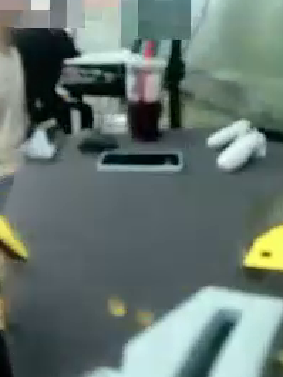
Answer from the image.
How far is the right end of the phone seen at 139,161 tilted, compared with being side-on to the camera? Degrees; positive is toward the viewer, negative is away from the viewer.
12
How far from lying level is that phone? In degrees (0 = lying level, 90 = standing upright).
0 deg.
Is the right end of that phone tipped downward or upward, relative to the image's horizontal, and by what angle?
2 deg downward.
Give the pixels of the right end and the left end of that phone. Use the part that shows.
183,162 and 97,159
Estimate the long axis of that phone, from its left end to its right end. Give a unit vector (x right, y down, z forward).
[0.98, -0.02, -0.21]
